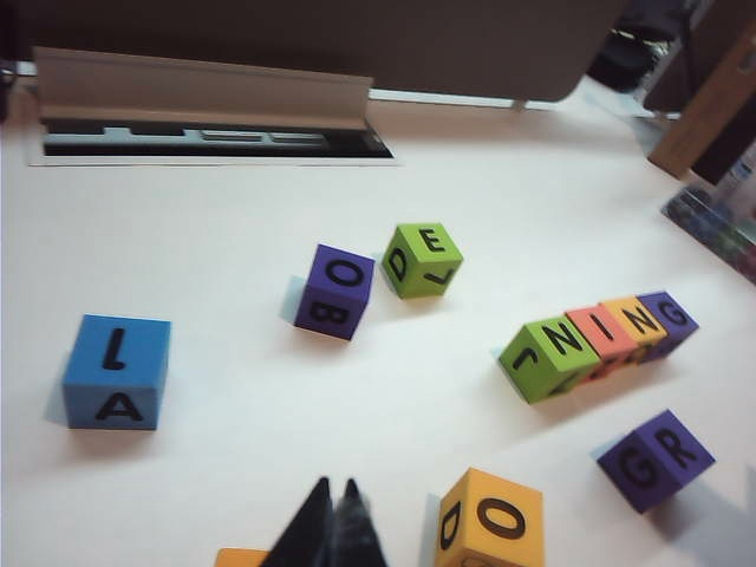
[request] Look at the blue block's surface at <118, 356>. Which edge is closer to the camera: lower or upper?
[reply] lower
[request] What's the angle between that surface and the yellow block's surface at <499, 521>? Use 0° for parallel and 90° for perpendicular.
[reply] 1 degree
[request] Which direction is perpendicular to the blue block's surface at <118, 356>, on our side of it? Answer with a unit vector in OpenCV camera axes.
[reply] [0.29, -0.68, -0.68]
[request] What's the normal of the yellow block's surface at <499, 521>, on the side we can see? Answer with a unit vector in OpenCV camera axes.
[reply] [0.29, -0.69, -0.66]
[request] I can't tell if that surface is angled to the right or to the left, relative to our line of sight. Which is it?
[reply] right
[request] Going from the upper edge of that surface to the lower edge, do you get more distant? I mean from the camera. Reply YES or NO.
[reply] NO
